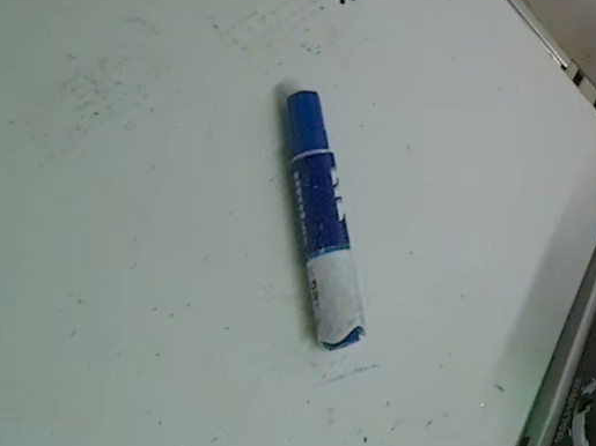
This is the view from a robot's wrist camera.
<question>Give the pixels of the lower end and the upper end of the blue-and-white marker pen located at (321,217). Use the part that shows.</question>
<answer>(344,345) and (298,91)</answer>
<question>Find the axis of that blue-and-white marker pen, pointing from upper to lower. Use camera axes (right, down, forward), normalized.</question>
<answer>(0.21, 0.94, -0.27)</answer>
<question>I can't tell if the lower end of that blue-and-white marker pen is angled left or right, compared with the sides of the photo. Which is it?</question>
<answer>right</answer>
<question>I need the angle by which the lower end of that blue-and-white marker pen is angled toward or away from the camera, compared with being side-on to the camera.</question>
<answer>toward the camera by 16 degrees</answer>
